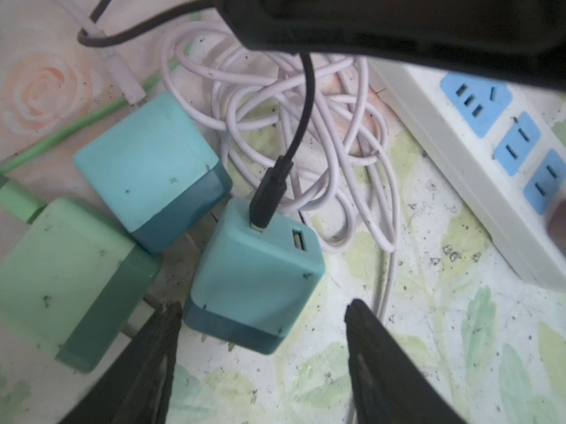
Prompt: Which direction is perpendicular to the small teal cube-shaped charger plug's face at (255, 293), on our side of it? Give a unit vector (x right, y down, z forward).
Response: [0.08, 0.45, -0.89]

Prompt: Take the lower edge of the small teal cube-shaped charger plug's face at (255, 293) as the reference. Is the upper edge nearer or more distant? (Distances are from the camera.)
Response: Nearer.

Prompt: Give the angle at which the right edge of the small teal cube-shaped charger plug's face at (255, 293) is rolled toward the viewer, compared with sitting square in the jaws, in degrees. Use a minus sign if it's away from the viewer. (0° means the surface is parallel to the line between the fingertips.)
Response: 0

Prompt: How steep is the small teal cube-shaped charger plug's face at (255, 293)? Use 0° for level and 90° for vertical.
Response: 27 deg.

